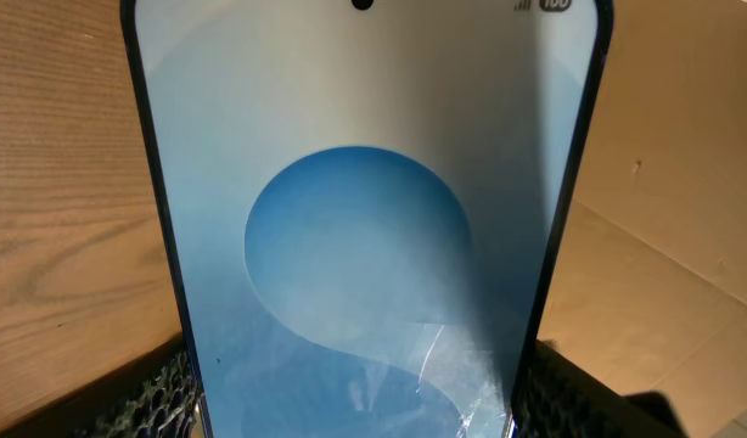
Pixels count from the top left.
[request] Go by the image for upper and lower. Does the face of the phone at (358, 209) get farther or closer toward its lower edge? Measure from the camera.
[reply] farther
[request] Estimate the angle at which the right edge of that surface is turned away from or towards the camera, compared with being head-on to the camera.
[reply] towards by 3°
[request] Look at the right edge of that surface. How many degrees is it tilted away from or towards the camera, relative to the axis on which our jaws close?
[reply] towards by 2°
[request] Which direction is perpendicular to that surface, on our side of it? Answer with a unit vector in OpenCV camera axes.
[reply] (-0.01, 0.38, -0.93)
